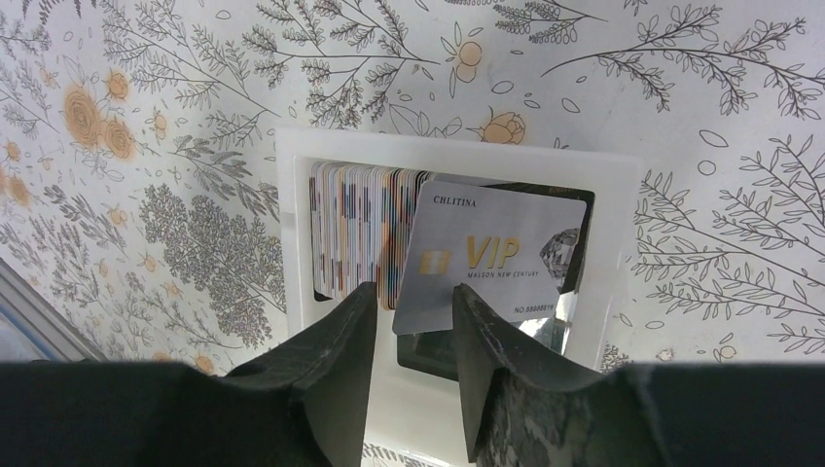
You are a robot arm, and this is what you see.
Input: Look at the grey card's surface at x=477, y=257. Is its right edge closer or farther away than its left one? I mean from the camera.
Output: farther away
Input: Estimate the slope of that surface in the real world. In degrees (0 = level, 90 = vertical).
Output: 46 degrees
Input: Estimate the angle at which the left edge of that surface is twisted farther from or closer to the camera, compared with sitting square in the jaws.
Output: 22 degrees closer
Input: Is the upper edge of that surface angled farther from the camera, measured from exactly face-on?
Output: nope
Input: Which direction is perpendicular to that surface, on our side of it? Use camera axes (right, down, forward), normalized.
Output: [0.36, 0.35, -0.87]
